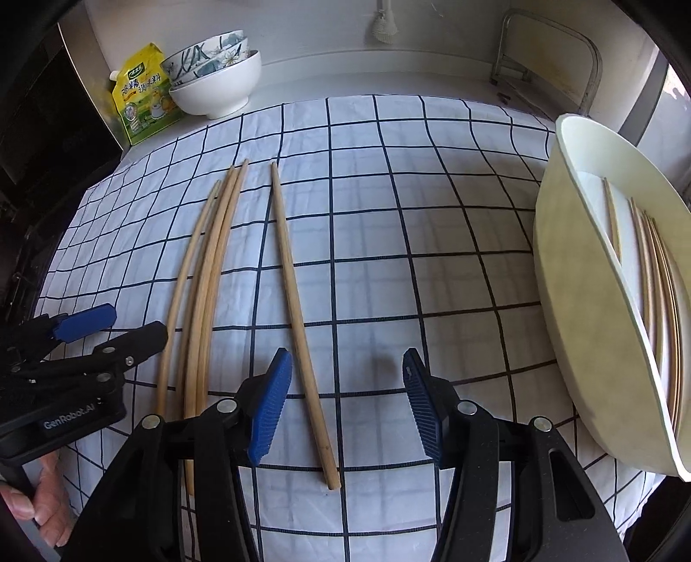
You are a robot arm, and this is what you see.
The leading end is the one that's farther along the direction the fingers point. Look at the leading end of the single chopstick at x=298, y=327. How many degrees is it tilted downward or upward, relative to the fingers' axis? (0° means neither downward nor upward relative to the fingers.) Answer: 50 degrees upward
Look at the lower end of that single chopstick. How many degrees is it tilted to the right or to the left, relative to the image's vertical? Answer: 11 degrees to the right
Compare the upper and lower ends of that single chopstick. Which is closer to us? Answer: the lower end
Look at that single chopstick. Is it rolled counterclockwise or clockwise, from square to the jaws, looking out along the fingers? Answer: counterclockwise
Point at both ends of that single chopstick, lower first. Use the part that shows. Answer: x=336, y=489 and x=274, y=162
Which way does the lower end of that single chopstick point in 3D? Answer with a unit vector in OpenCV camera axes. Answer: [0.24, 0.85, -0.46]
